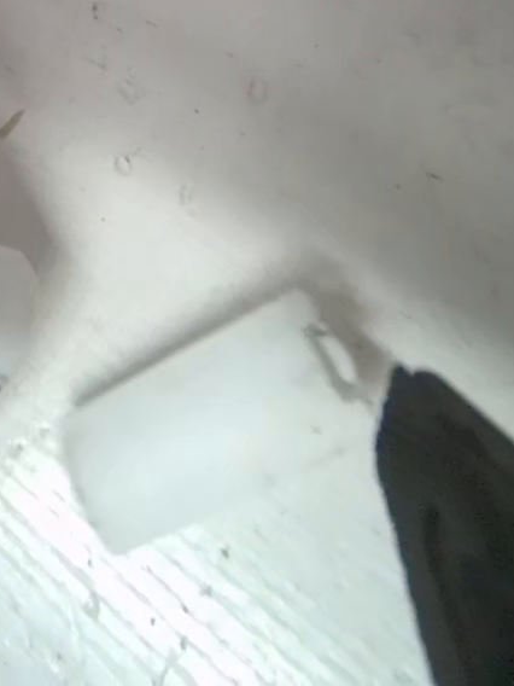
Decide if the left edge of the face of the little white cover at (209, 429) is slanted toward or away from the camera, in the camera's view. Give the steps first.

Normal (right, down, forward): (-0.19, 0.19, -0.96)
Result: away

